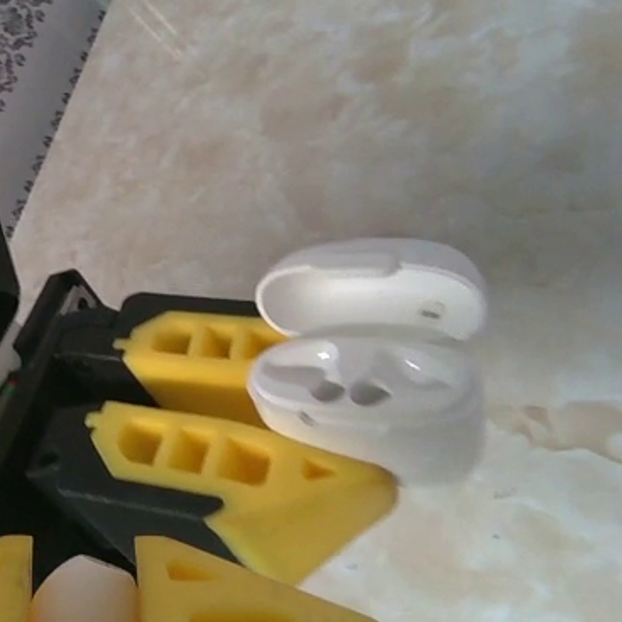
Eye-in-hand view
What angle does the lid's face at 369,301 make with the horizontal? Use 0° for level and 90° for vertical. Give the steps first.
Normal (right, down, forward): (-0.22, 0.66, -0.72)
Up: (-0.42, -0.37, -0.83)
Result: 64°

